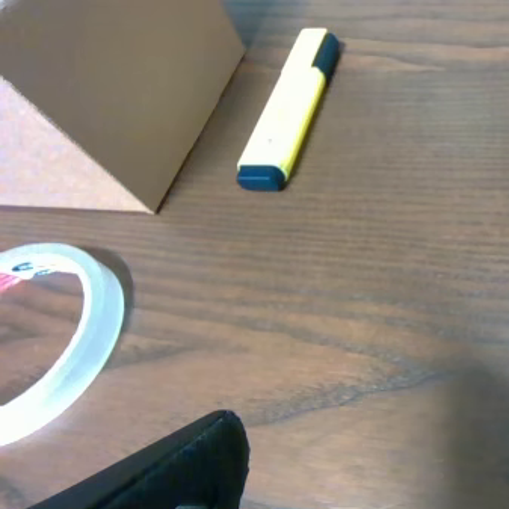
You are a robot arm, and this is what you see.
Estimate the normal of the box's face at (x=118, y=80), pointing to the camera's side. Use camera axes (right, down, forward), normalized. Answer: [0.84, 0.12, -0.53]
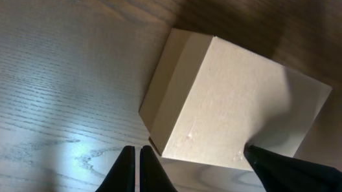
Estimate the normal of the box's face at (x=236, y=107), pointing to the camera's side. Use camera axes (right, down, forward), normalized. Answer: [0.40, 0.37, -0.84]
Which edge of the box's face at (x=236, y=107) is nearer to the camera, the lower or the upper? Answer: Upper.
